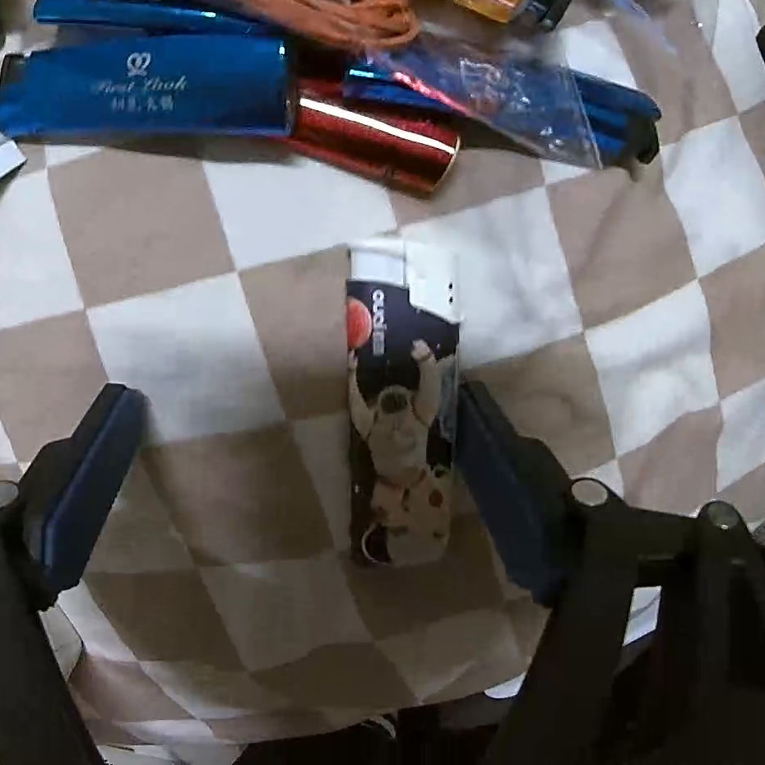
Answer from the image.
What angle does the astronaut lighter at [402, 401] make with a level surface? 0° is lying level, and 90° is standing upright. 2 deg
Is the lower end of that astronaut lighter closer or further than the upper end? Further
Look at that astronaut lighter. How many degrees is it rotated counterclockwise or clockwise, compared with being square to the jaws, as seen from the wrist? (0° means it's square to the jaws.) 4 deg CCW
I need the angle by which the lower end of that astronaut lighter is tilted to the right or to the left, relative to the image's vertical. 1 deg right
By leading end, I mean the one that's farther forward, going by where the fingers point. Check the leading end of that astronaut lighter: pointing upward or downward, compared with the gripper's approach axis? Up
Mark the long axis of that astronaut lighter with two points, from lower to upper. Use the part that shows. [402, 565] and [395, 237]
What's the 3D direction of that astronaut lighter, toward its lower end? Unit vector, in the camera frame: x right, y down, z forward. (0.04, 0.98, 0.21)
